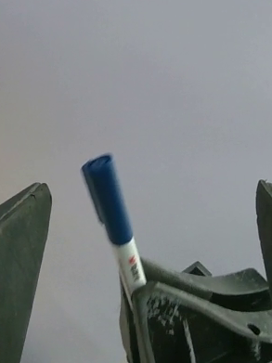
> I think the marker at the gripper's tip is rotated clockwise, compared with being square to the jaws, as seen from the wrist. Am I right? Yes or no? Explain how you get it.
Ends: upper (x=94, y=158); lower (x=140, y=297)
Axis, lower to upper (right, down, forward): (-0.22, -0.78, -0.58)
Fingers: (0.03, -0.83, 0.56)
Result: No.
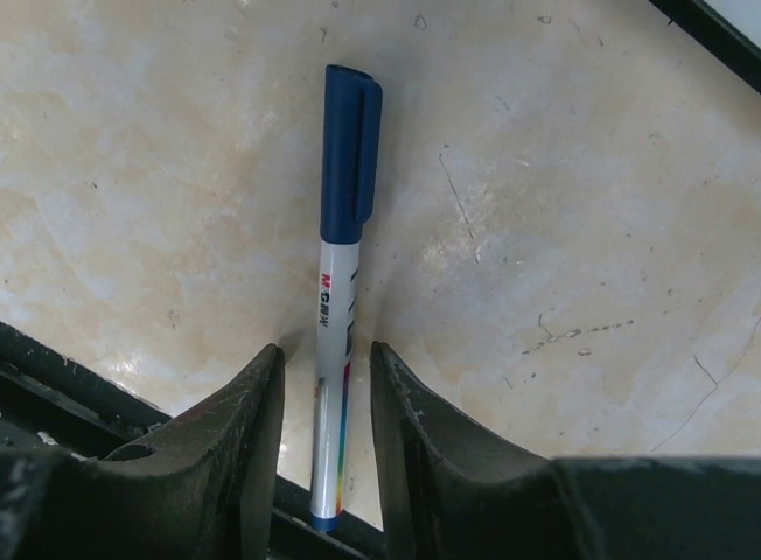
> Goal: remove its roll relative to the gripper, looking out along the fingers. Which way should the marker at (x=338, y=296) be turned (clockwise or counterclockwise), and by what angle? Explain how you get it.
Ends: upper (x=355, y=67); lower (x=321, y=530)
Axis, lower to upper (right, down, forward): (0.10, -0.93, -0.36)
Fingers: (-0.05, -0.76, 0.65)
Result: Turn it 4 deg CCW.
